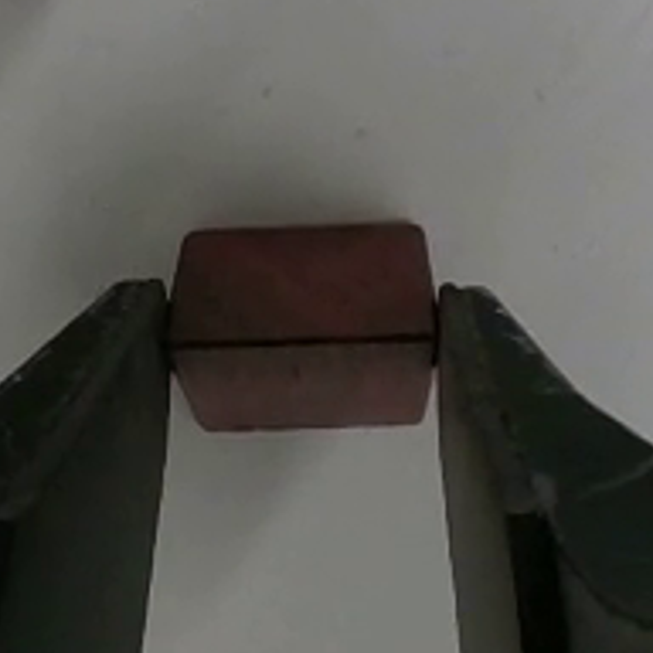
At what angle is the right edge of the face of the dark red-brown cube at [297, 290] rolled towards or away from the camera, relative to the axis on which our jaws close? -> 1 deg towards
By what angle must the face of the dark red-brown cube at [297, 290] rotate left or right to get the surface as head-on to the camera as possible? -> turn it 4 deg right
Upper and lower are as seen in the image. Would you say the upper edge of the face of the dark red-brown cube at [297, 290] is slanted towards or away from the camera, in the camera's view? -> away
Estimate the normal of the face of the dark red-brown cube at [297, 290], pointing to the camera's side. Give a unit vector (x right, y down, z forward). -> [-0.04, -0.68, -0.73]
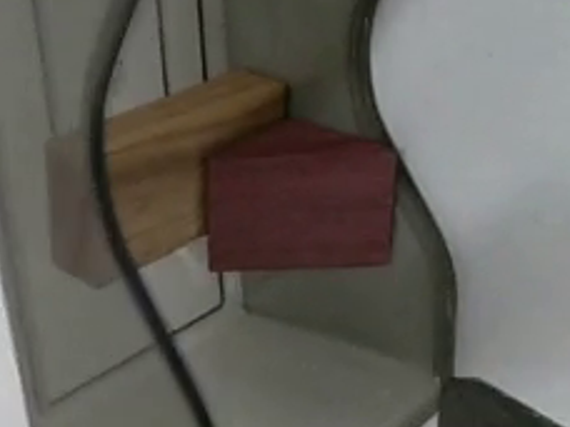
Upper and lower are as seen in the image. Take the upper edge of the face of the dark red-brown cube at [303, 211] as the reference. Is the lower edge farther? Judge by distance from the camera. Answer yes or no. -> yes
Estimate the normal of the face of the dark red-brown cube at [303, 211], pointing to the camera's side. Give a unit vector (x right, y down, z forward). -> [0.00, 0.32, -0.95]
